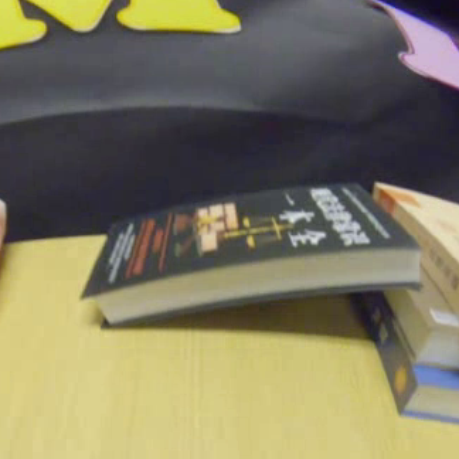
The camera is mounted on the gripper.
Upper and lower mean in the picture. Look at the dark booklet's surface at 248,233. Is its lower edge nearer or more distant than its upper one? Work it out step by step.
Normal (right, down, forward): (-0.27, -0.87, -0.41)
Result: Nearer.
